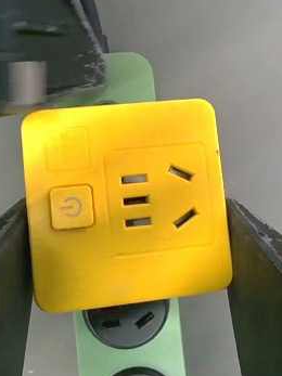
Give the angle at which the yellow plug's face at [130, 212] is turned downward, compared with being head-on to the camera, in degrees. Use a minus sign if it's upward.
3
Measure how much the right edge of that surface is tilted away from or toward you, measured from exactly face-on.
4 degrees away
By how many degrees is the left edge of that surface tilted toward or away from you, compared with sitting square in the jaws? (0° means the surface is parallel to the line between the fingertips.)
5 degrees toward
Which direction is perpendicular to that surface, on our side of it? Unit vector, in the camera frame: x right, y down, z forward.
[0.09, -0.01, -1.00]
